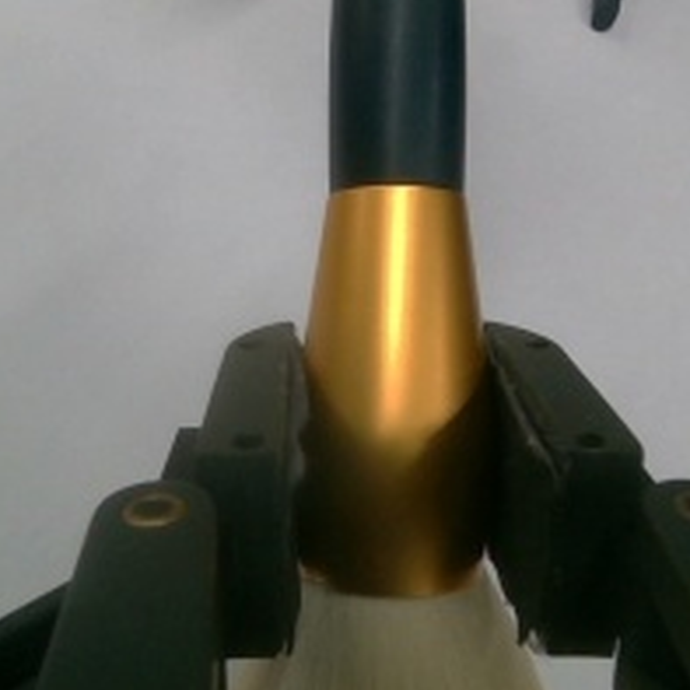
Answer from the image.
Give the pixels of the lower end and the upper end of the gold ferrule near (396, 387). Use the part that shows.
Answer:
(390, 592) and (400, 187)
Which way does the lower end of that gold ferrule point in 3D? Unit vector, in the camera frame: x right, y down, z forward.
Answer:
[-0.03, 1.00, -0.01]
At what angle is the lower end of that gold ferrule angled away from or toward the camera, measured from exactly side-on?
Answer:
away from the camera by 3 deg
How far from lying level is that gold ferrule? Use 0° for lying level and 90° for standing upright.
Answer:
24 deg
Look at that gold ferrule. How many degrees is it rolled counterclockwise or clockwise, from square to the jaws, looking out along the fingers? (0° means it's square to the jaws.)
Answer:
clockwise by 2 deg
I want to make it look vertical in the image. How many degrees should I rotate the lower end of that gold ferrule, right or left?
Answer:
turn it right by 1 deg
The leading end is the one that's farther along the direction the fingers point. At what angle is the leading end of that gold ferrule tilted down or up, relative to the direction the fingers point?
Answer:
up by 72 deg
